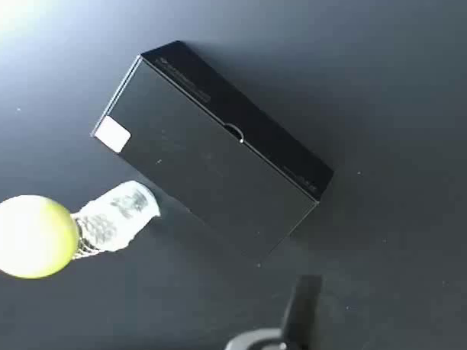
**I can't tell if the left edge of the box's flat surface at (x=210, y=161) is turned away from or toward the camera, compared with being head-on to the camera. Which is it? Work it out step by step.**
Normal (right, down, forward): (-0.35, 0.38, -0.86)
Result: away from the camera

